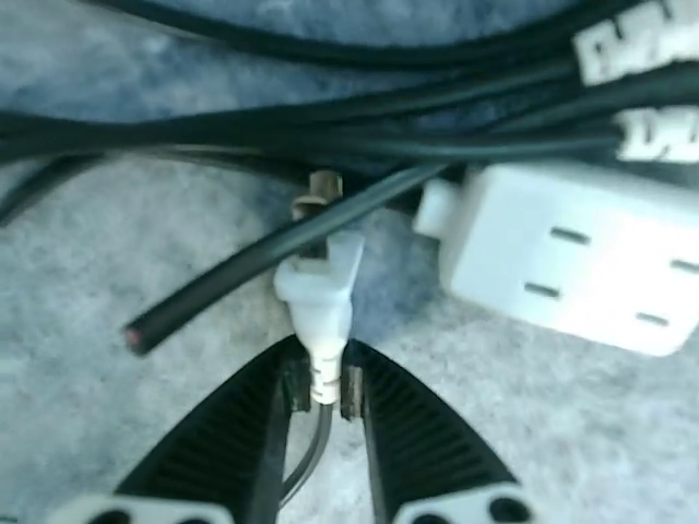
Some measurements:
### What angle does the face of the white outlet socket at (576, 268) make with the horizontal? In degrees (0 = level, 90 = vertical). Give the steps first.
Normal (right, down, forward): x=-0.15, y=0.44, z=-0.89
Up: x=-0.05, y=0.45, z=-0.89
Result: 6 degrees

